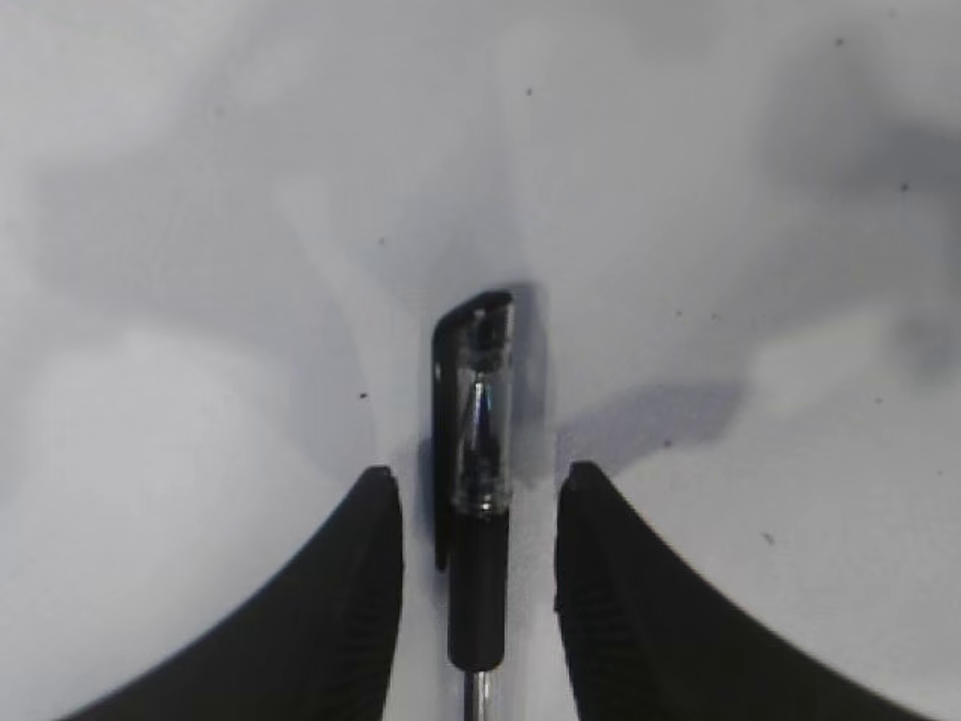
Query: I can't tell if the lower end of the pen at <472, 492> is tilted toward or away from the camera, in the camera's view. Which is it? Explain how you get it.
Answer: Ends: lower <479, 720>; upper <466, 292>
Axis, upper to lower (right, down, forward): [0.03, 0.95, 0.30]
Result: Away from the camera.
